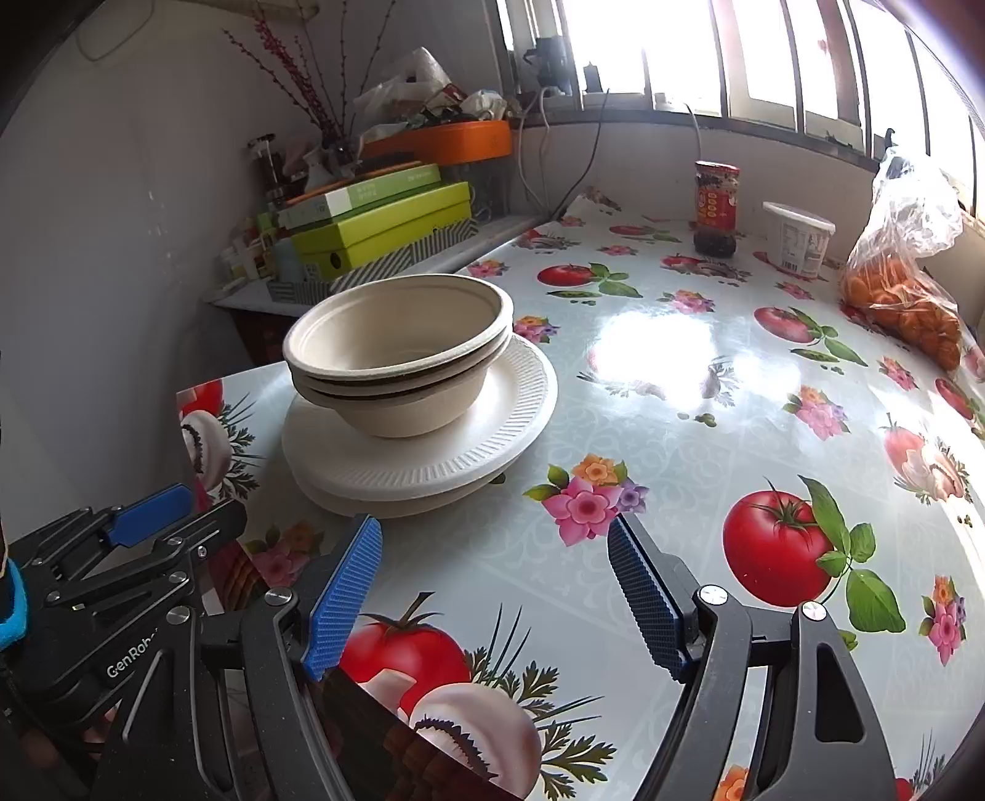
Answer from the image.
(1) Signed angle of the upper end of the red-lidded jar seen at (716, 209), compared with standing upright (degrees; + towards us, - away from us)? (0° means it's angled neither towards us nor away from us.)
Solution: -1
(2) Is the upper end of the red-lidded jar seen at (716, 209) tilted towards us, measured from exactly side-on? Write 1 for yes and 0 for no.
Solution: 1
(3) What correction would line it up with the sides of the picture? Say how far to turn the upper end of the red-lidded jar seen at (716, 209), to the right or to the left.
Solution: Turn it left by 2°.
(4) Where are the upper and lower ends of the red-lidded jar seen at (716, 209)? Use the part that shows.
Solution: (717, 162) and (713, 256)
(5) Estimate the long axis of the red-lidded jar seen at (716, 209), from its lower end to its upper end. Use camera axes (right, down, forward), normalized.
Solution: x=-0.14, y=-0.78, z=-0.61
